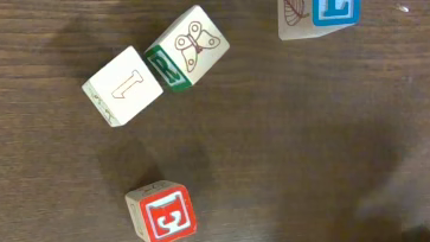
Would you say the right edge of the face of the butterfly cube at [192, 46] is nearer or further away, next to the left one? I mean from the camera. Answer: Further away
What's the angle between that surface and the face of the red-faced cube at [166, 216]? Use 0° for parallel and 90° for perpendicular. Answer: 0°
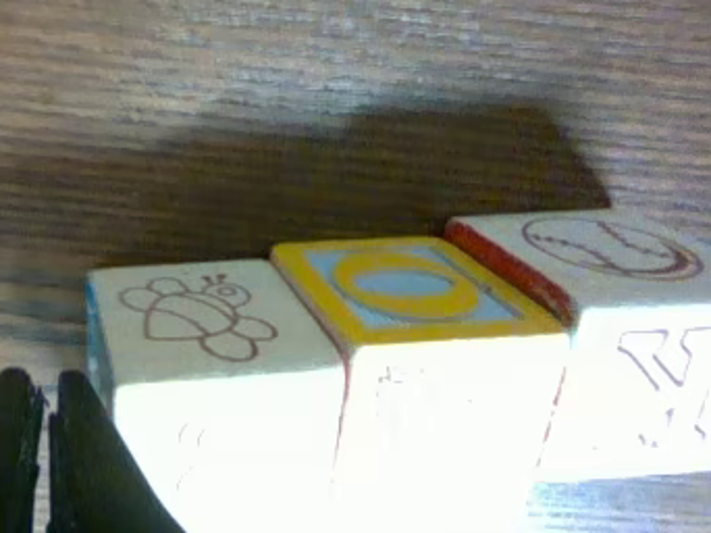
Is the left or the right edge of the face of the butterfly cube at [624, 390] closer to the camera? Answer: The left edge
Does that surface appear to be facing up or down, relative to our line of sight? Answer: Down
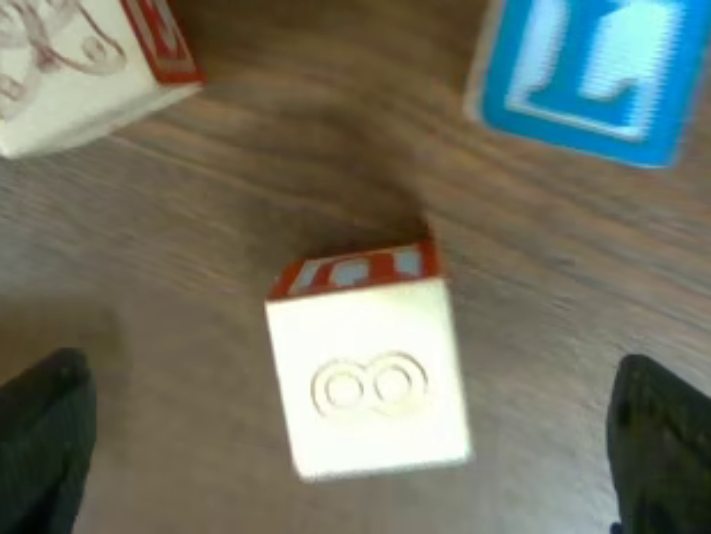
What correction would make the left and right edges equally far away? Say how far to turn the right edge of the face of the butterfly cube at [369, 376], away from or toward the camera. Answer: Turn it 4° away from the camera
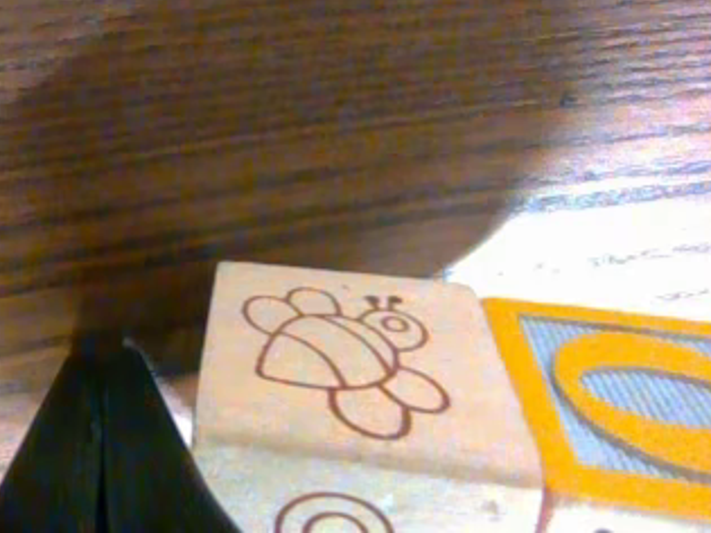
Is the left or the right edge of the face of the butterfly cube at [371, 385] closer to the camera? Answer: The left edge
